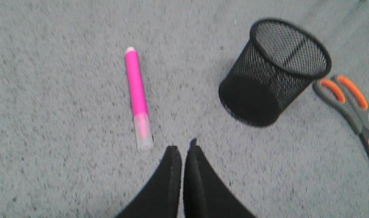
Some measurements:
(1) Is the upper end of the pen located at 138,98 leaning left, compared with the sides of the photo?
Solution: yep
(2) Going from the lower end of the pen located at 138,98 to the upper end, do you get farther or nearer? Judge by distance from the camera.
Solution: farther
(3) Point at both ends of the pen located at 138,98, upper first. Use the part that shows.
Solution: 130,47 and 146,150
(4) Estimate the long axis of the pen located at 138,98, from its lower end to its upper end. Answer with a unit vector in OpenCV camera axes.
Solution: x=-0.22, y=-0.84, z=0.50
